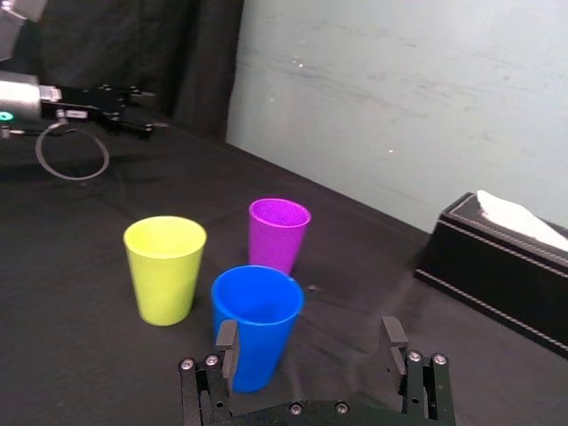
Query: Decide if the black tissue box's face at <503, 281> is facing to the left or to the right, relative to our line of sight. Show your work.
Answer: Normal (right, down, forward): (-0.65, 0.25, -0.72)
Result: left
